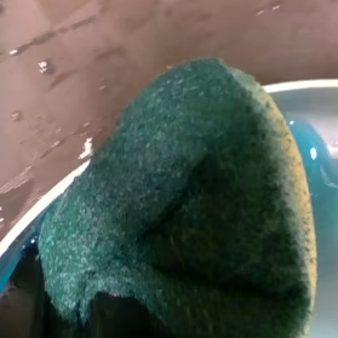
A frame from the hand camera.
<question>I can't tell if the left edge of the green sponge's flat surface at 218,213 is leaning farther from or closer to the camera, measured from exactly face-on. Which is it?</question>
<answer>closer</answer>
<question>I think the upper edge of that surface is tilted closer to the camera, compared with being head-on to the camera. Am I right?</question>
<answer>yep</answer>
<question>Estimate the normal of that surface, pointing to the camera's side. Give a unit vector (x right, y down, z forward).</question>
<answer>[0.29, 0.12, -0.95]</answer>
